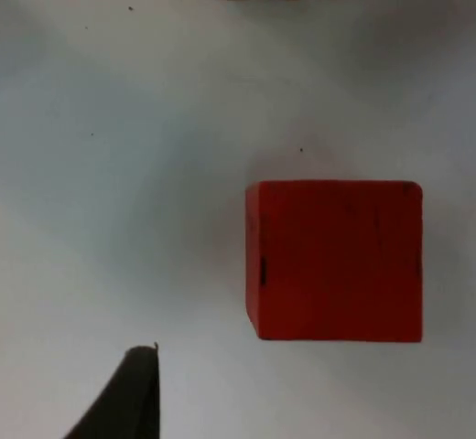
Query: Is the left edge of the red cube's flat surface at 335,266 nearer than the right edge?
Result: yes
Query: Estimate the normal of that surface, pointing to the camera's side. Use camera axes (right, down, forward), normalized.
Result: (0.08, -0.05, -1.00)
